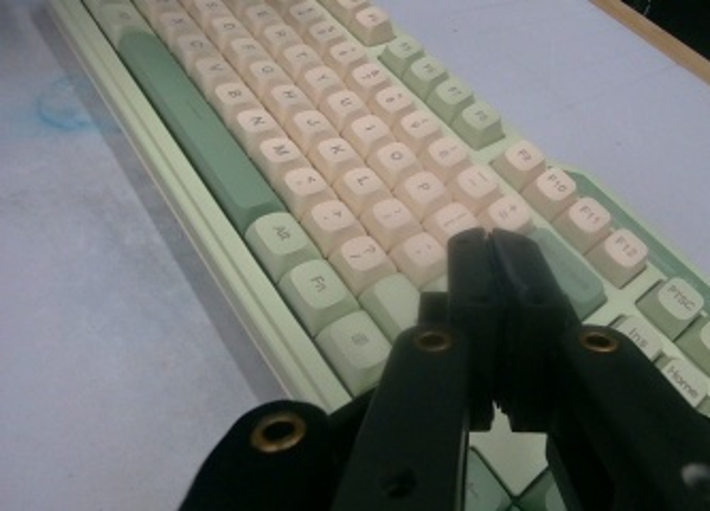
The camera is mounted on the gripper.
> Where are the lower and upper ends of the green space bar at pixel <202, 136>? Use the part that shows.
<262, 222> and <130, 32>
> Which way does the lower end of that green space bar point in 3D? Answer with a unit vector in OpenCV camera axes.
(0.53, 0.70, -0.47)
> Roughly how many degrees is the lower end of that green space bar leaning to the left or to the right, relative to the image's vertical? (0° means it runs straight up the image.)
Right by 35°.
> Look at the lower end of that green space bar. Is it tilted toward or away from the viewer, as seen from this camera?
Toward.
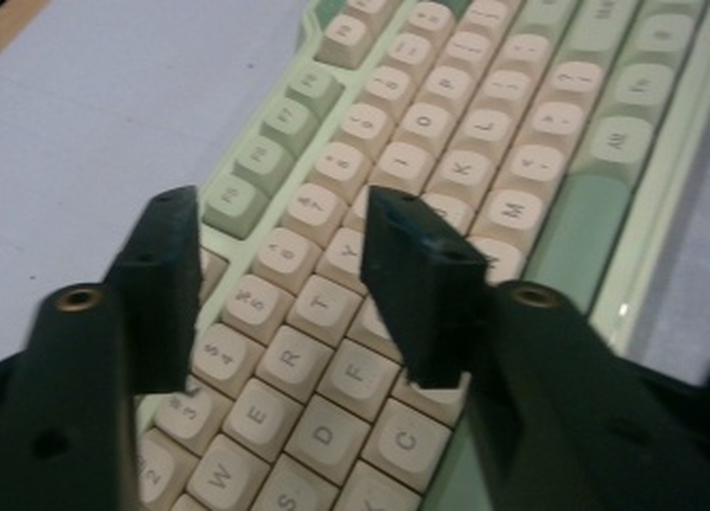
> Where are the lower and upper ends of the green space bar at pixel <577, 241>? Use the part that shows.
<555, 302> and <600, 176>
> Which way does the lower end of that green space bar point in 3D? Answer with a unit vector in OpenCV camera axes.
(-0.42, 0.83, -0.37)
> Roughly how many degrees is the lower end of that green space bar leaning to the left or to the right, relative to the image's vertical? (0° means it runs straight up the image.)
Left by 19°.
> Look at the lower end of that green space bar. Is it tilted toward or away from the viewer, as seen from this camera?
Toward.
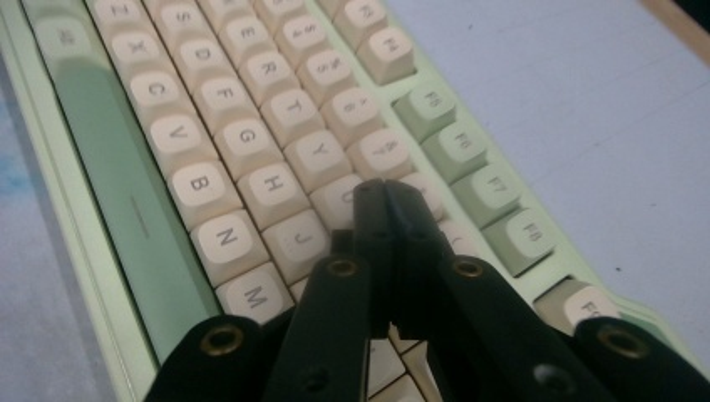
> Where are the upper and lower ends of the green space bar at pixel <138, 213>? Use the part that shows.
<77, 64> and <194, 345>
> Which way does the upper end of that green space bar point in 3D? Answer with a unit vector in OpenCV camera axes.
(-0.51, -0.81, 0.28)
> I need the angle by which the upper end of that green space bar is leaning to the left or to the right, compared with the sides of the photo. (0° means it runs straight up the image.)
Left by 23°.
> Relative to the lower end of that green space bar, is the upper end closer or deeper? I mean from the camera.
Deeper.
